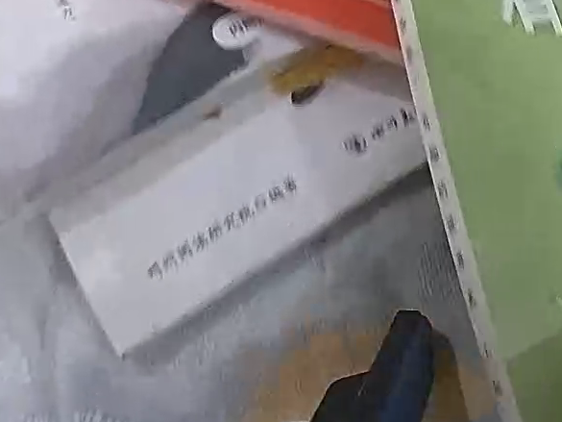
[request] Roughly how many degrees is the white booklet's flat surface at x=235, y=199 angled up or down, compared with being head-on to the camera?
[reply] 20° up.
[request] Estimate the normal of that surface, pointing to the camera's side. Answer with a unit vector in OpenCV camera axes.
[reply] (0.03, -0.32, -0.95)
